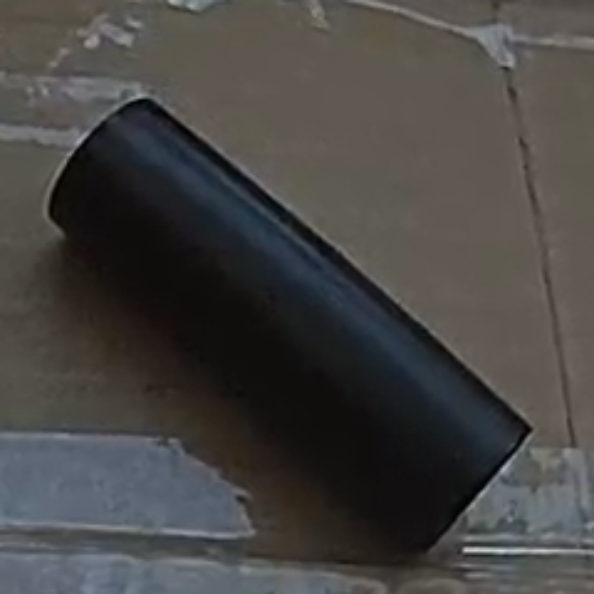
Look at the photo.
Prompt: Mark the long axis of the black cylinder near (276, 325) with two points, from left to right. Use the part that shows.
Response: (72, 148) and (475, 506)

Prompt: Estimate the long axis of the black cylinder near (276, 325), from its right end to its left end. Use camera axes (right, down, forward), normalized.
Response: (-0.74, -0.64, 0.21)

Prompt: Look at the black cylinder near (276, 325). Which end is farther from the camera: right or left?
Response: Left.

